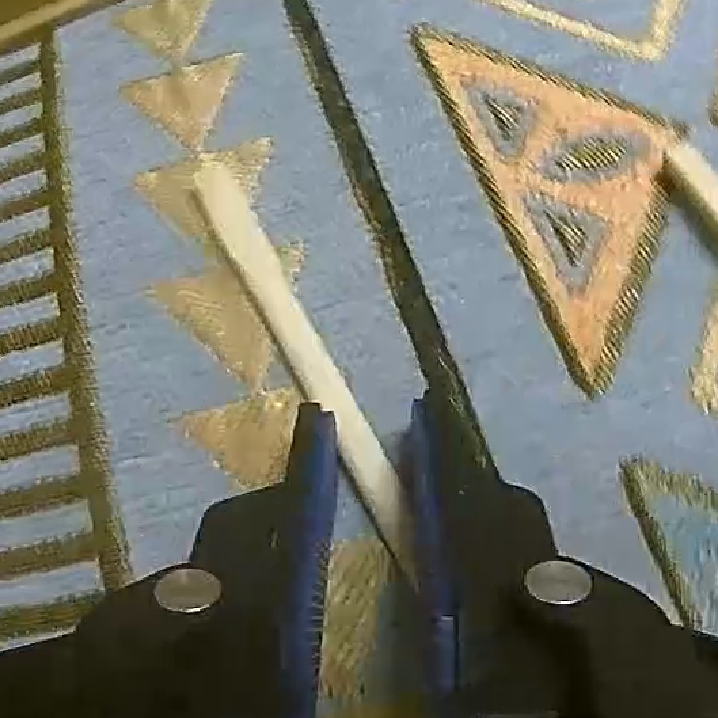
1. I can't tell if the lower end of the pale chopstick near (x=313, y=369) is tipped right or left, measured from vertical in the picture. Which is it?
right
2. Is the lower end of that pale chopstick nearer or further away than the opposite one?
nearer
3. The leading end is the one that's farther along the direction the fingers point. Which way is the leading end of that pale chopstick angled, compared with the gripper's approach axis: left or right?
left
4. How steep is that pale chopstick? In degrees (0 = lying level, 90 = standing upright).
0 degrees
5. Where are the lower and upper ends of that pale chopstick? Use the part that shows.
(x=431, y=571) and (x=200, y=163)
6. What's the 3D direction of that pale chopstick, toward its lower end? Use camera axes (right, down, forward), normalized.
x=0.47, y=0.78, z=-0.42
